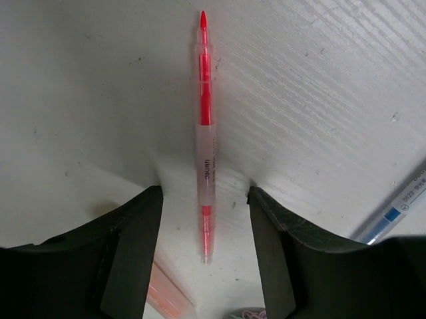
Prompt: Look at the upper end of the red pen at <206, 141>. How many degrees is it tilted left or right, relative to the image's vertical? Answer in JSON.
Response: {"direction": "left", "degrees": 1}

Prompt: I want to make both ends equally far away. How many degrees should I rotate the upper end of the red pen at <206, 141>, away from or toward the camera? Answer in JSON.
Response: {"turn": "away", "degrees": 34}

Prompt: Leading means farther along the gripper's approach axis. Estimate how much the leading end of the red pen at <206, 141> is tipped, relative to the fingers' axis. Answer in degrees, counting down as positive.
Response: -71

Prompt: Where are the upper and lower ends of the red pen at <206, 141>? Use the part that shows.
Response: <203, 10> and <208, 263>

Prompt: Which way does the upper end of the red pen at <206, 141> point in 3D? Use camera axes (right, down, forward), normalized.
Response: [0.00, -0.86, -0.51]

